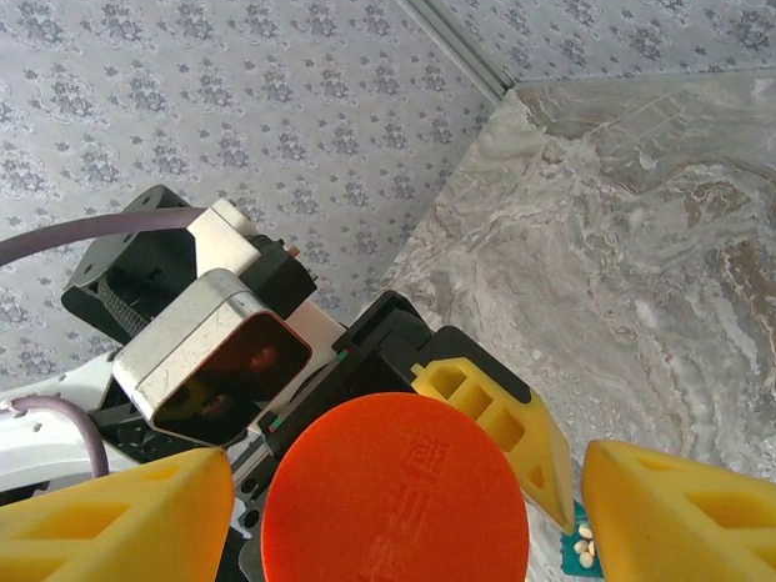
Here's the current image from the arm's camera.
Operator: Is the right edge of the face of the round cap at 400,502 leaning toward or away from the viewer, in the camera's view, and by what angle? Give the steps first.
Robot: Normal (right, down, forward): (-0.06, -0.38, -0.92)
Result: 2° toward the viewer
